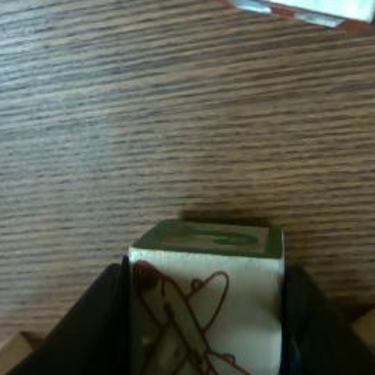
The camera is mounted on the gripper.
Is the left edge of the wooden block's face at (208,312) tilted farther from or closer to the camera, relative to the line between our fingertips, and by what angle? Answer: 7° farther from the camera
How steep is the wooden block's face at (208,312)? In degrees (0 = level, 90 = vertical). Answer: 7°
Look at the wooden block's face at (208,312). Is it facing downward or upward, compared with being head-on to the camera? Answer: Downward
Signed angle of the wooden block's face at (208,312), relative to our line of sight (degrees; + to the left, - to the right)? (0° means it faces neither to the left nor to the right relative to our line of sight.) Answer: 8
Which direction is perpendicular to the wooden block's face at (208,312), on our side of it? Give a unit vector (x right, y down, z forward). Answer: (-0.17, 0.18, -0.97)
